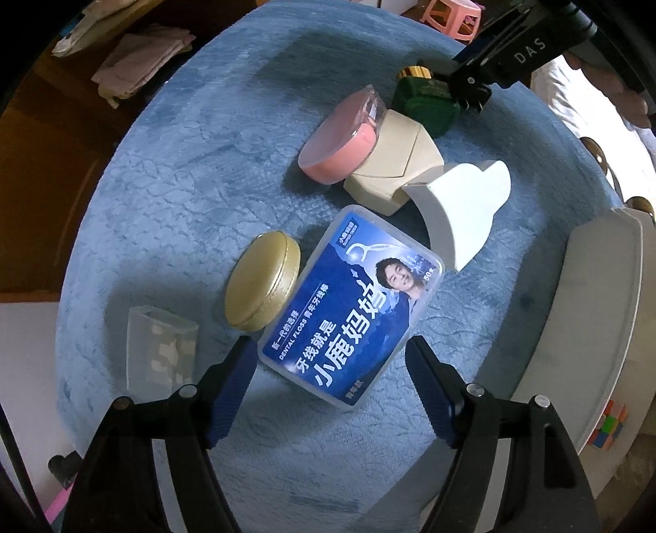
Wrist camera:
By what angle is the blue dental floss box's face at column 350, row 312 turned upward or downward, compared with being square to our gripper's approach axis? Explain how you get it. Normal (right, down, forward): [-0.02, -0.05, -1.00]
Fingers: [-0.01, -0.23, 0.97]
Result: up by 16 degrees
